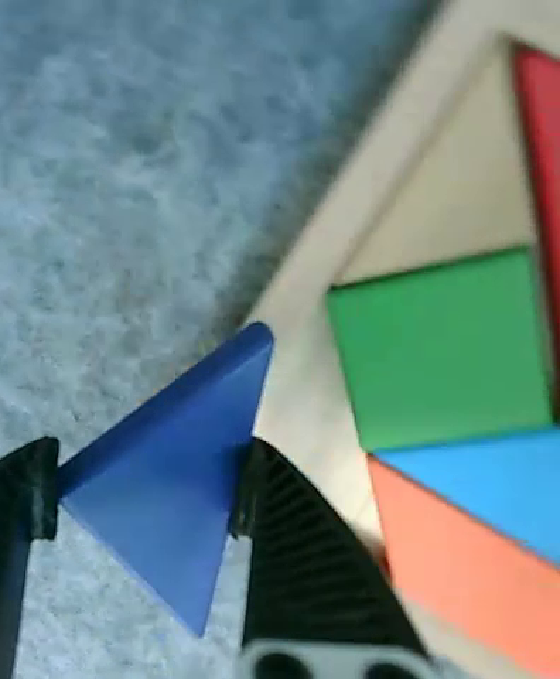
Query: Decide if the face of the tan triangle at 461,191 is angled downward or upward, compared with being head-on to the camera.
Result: Downward.
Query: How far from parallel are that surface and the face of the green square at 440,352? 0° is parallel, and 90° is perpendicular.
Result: 1°.
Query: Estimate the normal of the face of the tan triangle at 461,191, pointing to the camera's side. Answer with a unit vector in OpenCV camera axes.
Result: [-0.03, 0.36, -0.93]
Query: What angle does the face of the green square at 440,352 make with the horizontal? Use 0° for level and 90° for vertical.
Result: 1°.
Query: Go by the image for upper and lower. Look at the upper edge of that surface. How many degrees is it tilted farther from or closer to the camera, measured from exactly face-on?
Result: 23° closer to the camera.
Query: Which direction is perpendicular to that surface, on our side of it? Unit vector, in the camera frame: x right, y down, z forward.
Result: [-0.01, 0.36, -0.93]
